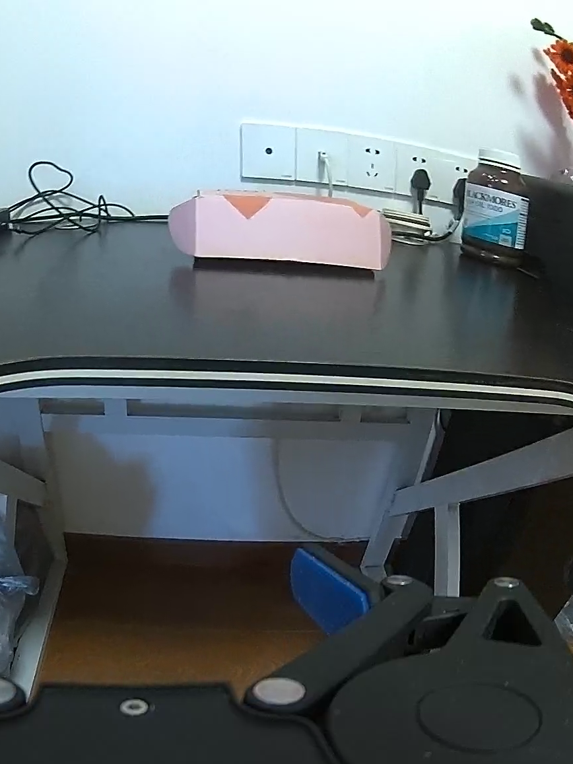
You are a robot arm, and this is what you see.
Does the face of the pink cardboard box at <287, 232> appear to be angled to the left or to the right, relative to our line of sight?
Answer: To the right
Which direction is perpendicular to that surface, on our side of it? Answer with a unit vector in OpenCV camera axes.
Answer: x=0.18, y=0.14, z=-0.97
